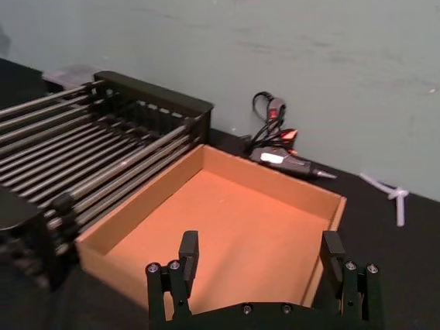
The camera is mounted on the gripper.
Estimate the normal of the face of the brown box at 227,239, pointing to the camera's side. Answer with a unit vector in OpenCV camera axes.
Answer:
[0.06, -0.82, -0.57]
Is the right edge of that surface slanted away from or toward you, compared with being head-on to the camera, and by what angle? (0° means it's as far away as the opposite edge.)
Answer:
away by 5°
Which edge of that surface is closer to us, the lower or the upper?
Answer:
lower
